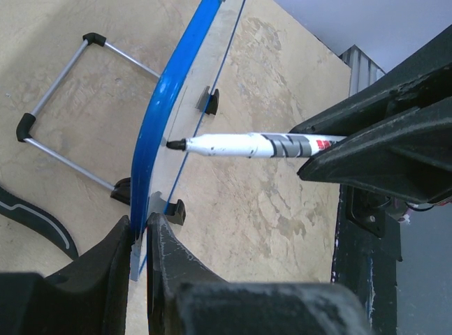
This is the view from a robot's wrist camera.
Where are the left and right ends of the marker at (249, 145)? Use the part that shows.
(166, 144) and (345, 146)
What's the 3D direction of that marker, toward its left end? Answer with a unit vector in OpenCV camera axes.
(-0.83, 0.02, -0.56)
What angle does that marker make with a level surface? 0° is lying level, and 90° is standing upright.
5 deg
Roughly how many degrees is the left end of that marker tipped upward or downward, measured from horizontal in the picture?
Up by 1 deg
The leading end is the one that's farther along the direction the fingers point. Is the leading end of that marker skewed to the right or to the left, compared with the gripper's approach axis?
Right
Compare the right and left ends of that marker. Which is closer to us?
Left
